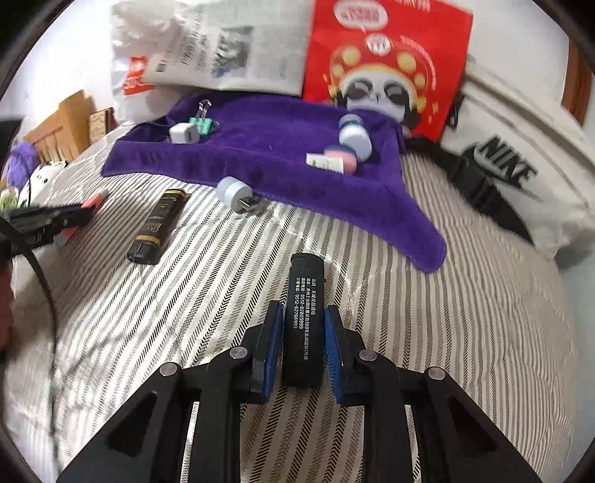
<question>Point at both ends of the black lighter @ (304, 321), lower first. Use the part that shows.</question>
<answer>(300, 388) and (307, 253)</answer>
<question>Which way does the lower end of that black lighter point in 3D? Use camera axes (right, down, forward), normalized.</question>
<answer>(-0.06, 0.74, -0.67)</answer>
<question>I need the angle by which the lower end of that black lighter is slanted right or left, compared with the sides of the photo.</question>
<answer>Left by 3°</answer>
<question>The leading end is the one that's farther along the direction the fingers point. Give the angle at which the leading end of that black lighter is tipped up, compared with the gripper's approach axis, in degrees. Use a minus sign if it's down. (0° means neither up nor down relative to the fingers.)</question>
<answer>36</answer>
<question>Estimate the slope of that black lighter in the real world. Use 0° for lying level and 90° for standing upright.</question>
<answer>0°</answer>
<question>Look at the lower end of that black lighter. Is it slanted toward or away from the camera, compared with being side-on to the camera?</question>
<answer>Toward the camera</answer>
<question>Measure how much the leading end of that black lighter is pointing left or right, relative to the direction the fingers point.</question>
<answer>Right by 3°</answer>
